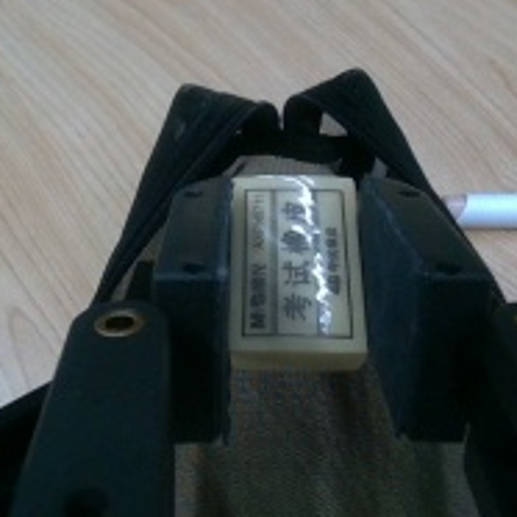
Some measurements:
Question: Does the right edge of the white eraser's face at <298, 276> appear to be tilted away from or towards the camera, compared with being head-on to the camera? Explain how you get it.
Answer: Normal (right, down, forward): (0.08, -0.45, -0.89)
Result: away

